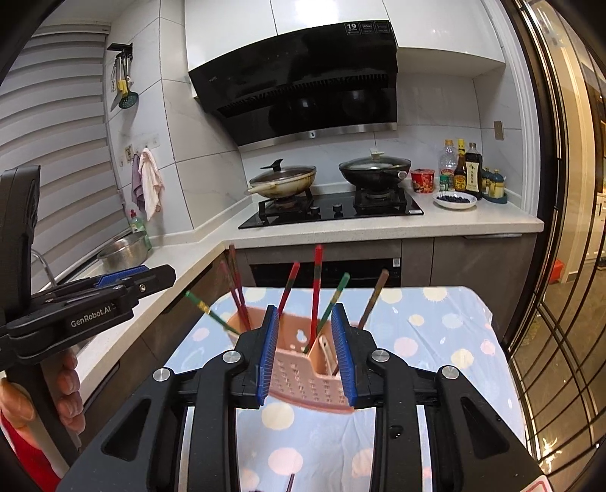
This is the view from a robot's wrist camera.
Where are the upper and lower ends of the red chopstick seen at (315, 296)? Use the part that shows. (319, 244) and (311, 348)
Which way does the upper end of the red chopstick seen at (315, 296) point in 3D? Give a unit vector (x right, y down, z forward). x=0.05, y=-0.99, z=-0.14
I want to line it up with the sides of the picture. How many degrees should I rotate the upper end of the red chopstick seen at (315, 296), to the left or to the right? Turn it 4° to the left.
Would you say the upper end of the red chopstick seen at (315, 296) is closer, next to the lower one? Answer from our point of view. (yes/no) Yes.
